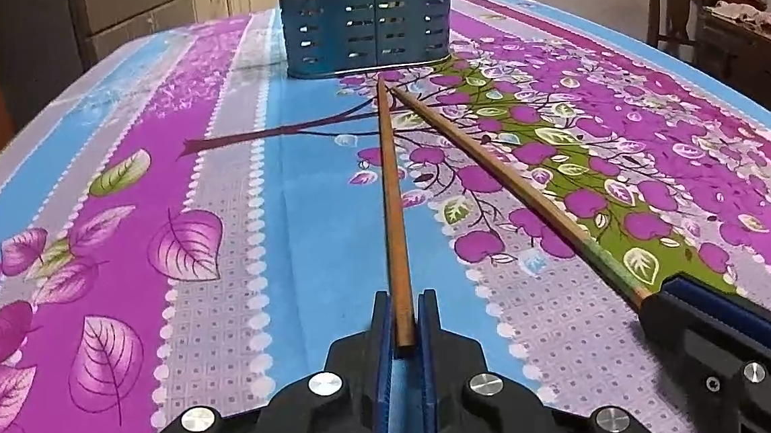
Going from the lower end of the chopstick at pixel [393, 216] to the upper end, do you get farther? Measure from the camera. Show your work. Ends: upper [381, 77]; lower [407, 356]
Axis, lower to upper (right, down, forward): [-0.04, -0.62, 0.79]
Result: Yep
